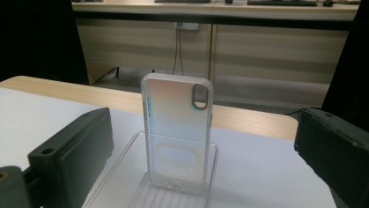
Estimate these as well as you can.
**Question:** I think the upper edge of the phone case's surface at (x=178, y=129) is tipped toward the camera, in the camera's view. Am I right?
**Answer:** Yes.

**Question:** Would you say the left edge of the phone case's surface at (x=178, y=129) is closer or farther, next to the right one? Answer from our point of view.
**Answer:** Farther.

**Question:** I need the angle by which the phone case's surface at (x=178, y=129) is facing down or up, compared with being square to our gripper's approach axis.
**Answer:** 12° down.

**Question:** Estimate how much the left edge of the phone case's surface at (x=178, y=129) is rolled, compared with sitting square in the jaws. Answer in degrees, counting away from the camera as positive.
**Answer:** 12

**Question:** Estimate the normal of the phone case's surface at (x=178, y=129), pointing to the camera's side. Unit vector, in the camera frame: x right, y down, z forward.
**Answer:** (-0.21, 0.49, -0.84)

